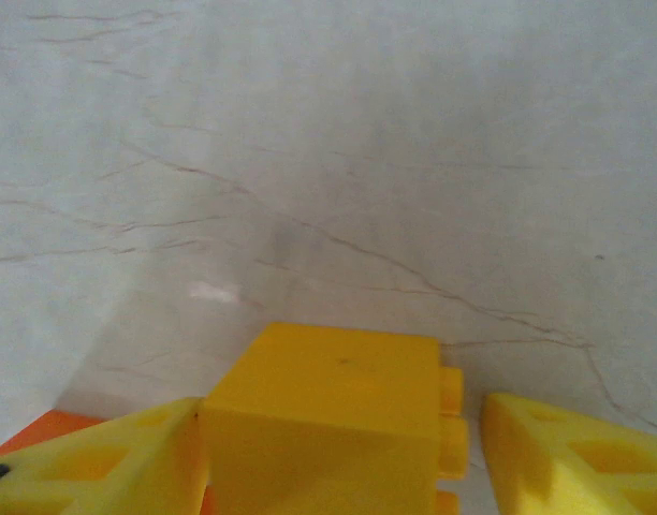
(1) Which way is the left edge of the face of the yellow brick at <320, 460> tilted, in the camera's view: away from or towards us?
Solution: Away.
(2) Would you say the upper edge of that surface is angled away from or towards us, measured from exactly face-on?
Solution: Towards.
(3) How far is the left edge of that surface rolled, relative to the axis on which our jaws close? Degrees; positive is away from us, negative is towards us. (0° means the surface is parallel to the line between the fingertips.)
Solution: 10
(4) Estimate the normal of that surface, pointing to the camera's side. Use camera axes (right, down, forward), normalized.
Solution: (-0.21, 0.27, -0.94)
